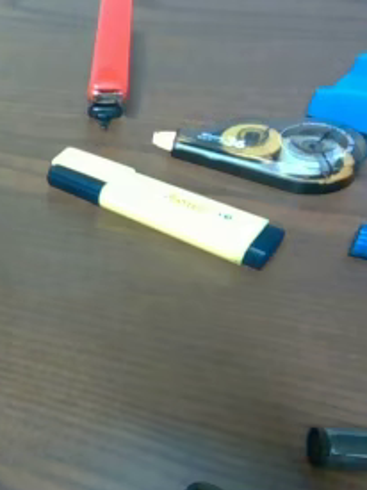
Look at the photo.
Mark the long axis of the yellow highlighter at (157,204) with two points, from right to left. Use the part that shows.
(273,253) and (52,160)
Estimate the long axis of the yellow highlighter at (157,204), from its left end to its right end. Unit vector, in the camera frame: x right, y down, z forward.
x=0.87, y=0.45, z=-0.23
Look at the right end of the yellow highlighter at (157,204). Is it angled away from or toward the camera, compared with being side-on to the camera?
Toward the camera.
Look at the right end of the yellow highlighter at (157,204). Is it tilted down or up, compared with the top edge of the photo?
Down.
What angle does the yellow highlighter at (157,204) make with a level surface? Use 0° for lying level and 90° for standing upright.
1 deg.
